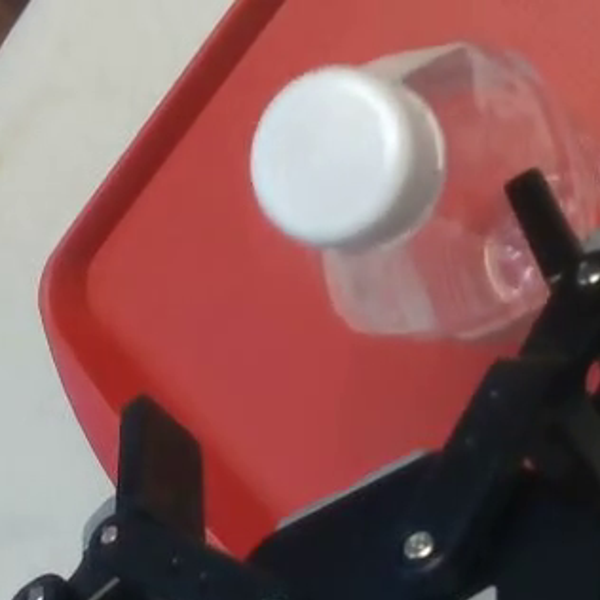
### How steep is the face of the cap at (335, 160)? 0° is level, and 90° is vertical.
2°

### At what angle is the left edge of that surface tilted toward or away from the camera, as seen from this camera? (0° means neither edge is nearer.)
21° away

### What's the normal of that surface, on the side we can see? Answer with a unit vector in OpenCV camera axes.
[-0.38, -0.06, -0.92]

